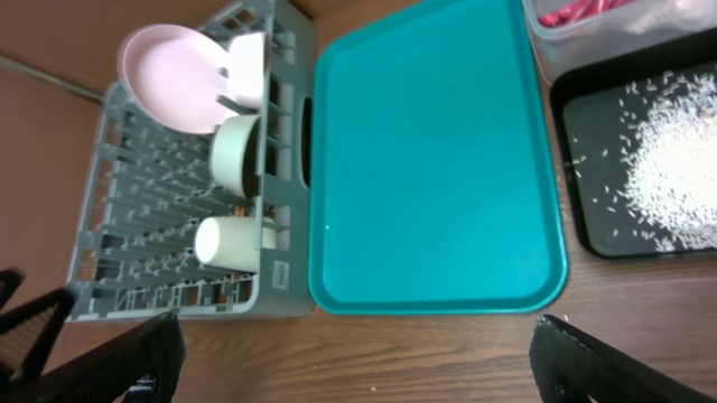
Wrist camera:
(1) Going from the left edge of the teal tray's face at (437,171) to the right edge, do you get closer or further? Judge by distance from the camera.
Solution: Closer.
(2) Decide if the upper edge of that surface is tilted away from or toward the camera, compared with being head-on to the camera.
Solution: Away.
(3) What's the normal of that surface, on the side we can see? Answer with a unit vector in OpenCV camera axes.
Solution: x=-0.51, y=-0.25, z=-0.82
